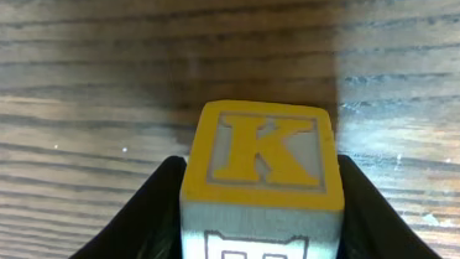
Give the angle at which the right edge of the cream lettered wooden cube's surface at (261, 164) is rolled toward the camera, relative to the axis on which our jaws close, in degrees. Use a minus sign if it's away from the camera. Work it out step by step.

Normal (right, down, forward): [-0.03, -0.68, -0.73]
Line between the fingertips: [1.00, 0.01, -0.04]
Result: 1

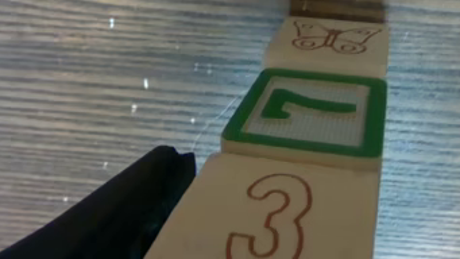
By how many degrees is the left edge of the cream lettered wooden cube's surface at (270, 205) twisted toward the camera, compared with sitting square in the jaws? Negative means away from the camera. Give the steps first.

Normal (right, down, forward): [-0.08, -0.75, -0.65]
Line between the fingertips: [0.98, 0.03, -0.18]
Result: 1

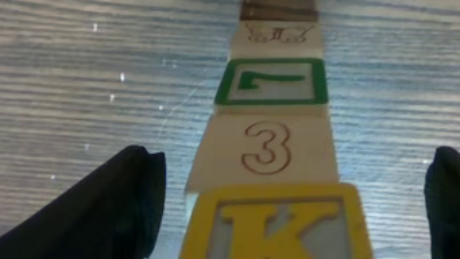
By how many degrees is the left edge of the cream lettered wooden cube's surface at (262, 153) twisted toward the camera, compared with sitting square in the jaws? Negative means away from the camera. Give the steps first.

Normal (right, down, forward): [-0.05, -0.83, -0.56]
Line between the fingertips: [0.99, 0.02, -0.10]
Result: -1

